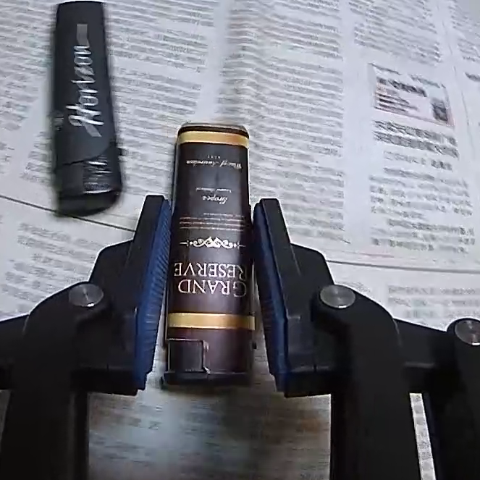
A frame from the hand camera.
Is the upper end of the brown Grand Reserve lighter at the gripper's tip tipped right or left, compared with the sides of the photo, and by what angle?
right by 1 degree
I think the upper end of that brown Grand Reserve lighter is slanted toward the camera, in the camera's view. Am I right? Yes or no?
no
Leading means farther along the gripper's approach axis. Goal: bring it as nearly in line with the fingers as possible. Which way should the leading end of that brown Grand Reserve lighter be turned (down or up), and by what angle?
turn it down by 40 degrees
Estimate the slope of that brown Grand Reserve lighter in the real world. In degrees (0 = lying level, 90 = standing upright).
0 degrees
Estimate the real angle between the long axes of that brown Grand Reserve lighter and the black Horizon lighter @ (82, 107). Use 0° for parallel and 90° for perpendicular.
13 degrees
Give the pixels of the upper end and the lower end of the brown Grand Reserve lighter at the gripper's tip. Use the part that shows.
(212, 124) and (207, 386)
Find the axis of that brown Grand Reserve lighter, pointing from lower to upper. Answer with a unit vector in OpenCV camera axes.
(-0.01, -0.96, 0.29)
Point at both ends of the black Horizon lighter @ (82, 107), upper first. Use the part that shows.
(79, 1) and (90, 214)
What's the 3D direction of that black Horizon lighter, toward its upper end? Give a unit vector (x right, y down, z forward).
(-0.23, -0.94, 0.25)
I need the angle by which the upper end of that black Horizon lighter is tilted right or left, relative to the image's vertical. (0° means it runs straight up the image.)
left by 3 degrees
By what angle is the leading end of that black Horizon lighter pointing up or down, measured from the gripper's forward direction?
up by 41 degrees
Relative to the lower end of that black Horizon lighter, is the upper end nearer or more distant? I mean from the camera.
more distant
